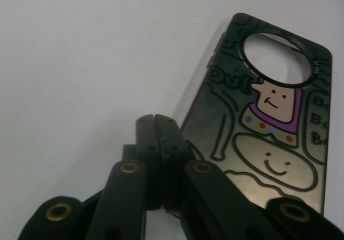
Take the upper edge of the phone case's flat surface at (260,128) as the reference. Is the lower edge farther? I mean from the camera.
nope
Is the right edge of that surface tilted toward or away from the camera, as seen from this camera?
away
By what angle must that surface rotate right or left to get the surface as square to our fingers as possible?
turn it left by 7°
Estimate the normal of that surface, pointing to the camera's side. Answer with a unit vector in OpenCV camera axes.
[0.24, -0.44, -0.86]
